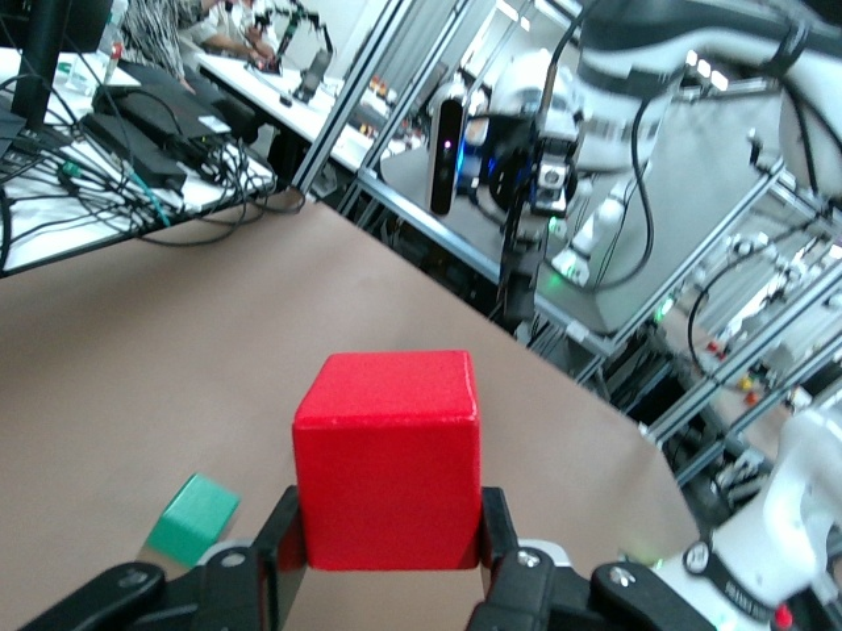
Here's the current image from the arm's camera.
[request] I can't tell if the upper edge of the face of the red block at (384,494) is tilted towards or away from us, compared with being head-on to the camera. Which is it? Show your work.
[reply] Normal (right, down, forward): (-0.03, 0.25, -0.97)
Result: Towards us.
